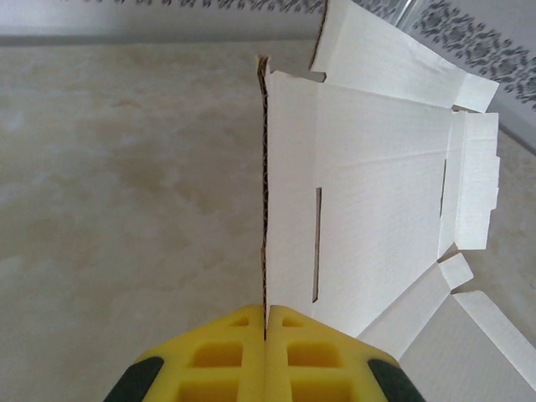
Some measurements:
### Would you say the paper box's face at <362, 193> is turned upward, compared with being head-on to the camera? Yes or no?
no

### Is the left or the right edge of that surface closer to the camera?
left

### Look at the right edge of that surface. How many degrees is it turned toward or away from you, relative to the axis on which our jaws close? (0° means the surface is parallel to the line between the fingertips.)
48° away

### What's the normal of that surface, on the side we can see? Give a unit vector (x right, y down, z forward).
[0.74, 0.15, -0.65]

